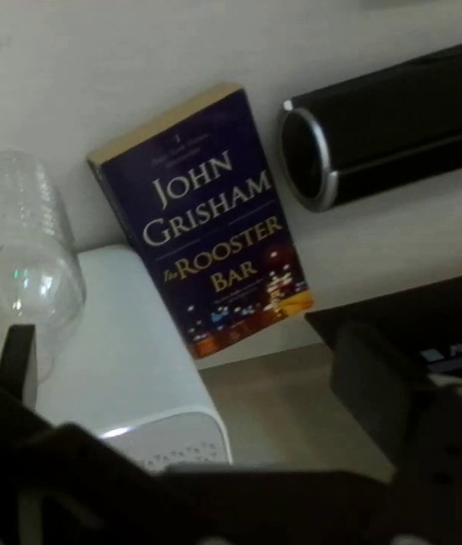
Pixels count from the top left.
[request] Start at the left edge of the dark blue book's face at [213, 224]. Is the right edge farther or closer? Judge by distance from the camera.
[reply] Farther
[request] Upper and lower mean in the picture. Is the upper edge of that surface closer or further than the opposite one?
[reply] Closer
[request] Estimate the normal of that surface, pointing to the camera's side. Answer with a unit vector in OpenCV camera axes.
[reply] x=0.35, y=0.50, z=-0.79
